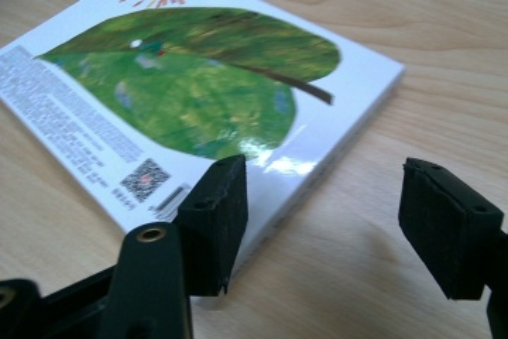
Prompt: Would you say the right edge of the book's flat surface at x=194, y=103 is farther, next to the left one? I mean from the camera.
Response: No

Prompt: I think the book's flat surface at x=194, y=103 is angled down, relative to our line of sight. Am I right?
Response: No

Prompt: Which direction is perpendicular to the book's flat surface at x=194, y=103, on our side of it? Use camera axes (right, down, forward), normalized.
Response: (-0.19, -0.46, -0.87)

